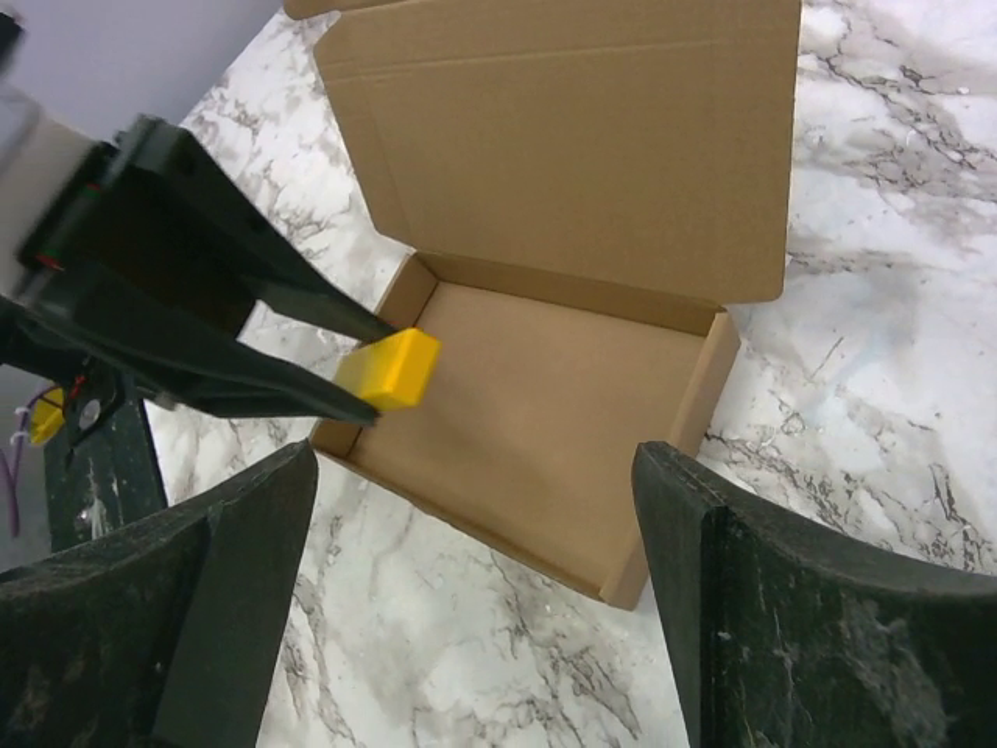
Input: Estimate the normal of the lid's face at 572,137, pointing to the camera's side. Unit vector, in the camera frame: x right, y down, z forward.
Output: (-0.62, 0.58, -0.53)
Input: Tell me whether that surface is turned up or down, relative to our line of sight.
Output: Down
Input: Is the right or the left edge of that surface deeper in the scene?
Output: Left
